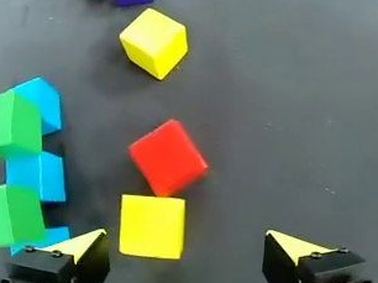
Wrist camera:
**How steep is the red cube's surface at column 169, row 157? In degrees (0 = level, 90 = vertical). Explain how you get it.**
Normal (right, down, forward): (-0.05, -0.24, -0.97)
Up: (-0.05, -0.24, -0.97)
Result: 0°

